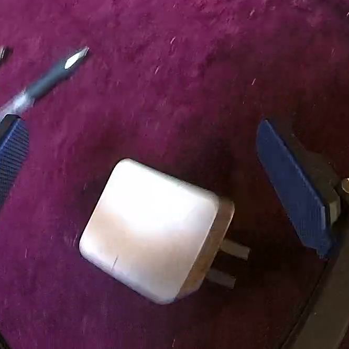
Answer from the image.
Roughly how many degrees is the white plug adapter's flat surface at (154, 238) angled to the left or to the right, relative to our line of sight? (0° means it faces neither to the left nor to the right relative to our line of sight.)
27 degrees left
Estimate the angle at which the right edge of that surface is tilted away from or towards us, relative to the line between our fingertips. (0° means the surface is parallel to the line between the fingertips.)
30 degrees towards
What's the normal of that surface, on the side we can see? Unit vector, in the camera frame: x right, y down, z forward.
(-0.41, -0.17, -0.90)
